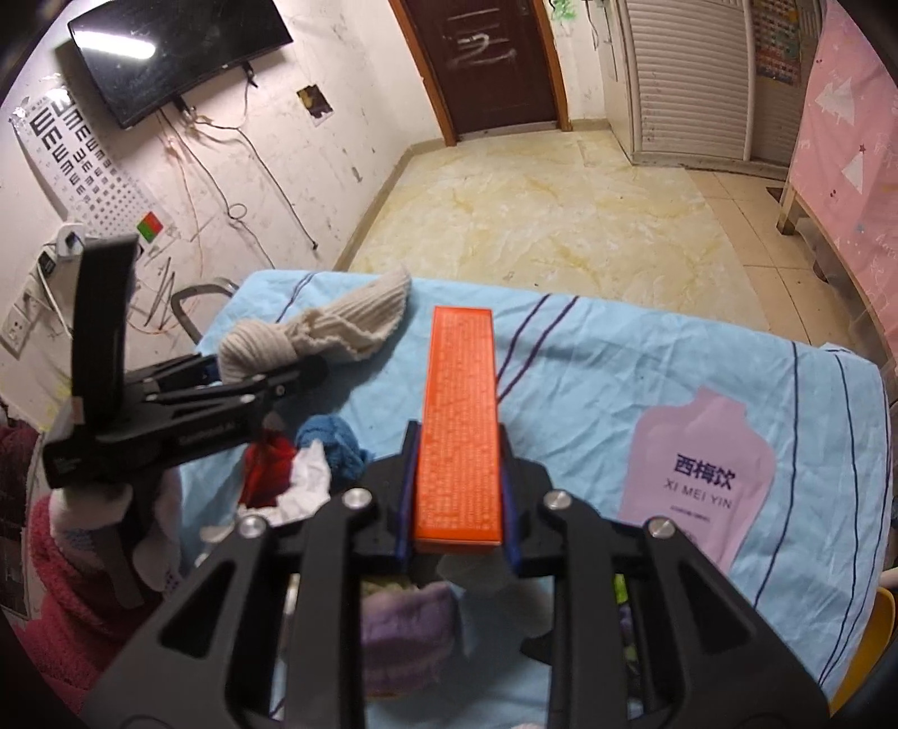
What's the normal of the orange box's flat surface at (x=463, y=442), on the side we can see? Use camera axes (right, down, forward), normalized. [-0.02, -0.63, -0.78]
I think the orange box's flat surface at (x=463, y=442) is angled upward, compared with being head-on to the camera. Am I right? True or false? true
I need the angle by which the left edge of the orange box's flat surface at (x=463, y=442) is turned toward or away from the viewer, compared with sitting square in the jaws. 0 deg
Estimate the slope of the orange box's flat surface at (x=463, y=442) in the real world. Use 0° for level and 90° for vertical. 19 deg
